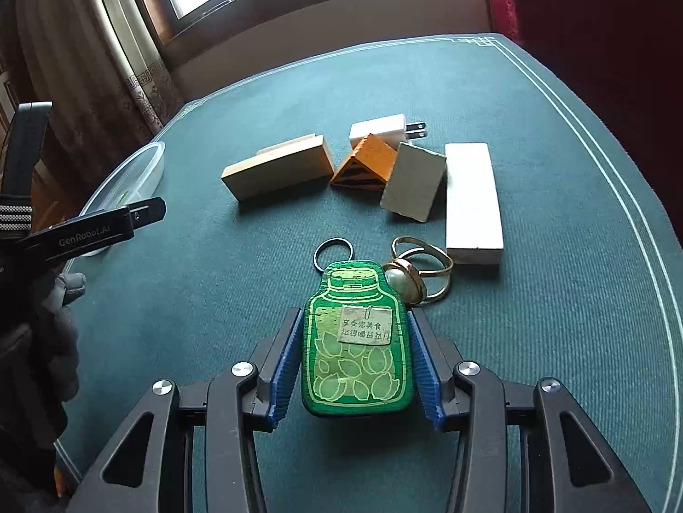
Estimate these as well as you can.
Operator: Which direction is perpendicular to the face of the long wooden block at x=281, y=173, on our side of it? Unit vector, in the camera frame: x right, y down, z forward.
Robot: x=0.03, y=0.83, z=-0.55
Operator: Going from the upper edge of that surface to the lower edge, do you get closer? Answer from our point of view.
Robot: No.
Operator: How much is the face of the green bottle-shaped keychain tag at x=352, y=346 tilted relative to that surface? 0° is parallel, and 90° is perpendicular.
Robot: 89°.
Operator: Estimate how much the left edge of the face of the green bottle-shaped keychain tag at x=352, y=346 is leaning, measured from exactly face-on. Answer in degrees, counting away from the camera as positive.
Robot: 2
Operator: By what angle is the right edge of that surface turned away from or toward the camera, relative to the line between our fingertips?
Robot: Toward the camera by 1°.
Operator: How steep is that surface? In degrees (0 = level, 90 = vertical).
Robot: 13°.
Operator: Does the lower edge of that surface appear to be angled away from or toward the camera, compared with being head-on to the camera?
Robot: Toward the camera.
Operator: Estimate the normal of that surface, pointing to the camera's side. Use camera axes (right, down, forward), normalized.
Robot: x=-0.07, y=-0.54, z=-0.84
